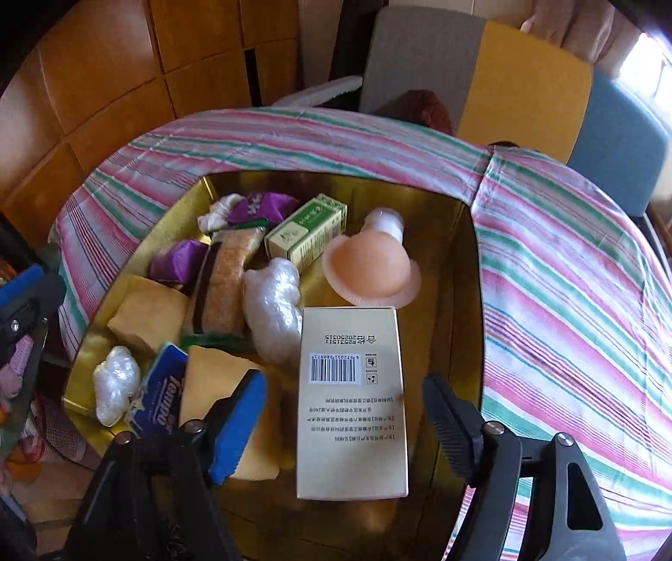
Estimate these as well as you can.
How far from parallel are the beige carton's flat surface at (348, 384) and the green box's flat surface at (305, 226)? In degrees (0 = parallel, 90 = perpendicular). 3 degrees
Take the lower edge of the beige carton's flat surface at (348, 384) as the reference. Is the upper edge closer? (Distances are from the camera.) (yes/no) no
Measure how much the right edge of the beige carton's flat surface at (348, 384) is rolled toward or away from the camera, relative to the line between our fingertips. 0 degrees
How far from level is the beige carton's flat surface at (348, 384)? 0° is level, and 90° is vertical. 3 degrees
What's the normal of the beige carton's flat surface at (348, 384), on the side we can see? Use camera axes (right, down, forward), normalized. x=-0.01, y=-0.61, z=-0.79
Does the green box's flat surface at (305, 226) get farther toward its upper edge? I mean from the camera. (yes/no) yes
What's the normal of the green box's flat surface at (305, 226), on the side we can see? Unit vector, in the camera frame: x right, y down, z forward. x=0.01, y=-0.58, z=-0.82
